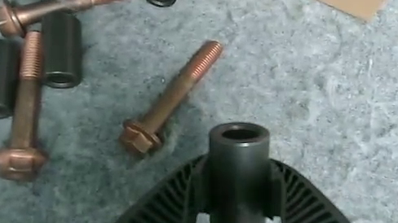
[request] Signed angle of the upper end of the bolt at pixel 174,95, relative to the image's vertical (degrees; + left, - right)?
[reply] -39
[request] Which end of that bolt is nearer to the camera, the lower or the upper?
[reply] Lower.
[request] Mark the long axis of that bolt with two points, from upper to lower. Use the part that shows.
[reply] 217,41 and 129,152
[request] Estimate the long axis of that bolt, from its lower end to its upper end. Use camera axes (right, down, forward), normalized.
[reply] x=0.51, y=-0.73, z=0.45
